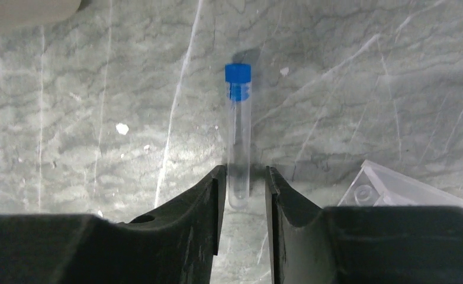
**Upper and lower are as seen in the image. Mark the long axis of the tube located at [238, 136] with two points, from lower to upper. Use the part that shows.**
[238, 209] and [239, 64]

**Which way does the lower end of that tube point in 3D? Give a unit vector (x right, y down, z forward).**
[0.00, 0.90, 0.44]

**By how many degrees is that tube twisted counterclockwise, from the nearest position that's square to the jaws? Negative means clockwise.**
-3

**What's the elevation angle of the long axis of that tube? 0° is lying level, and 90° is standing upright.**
3°

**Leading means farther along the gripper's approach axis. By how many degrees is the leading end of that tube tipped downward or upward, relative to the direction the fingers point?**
upward by 66°

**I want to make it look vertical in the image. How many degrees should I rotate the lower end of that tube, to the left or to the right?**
turn it to the right by 1°

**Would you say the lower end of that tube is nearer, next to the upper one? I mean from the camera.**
no

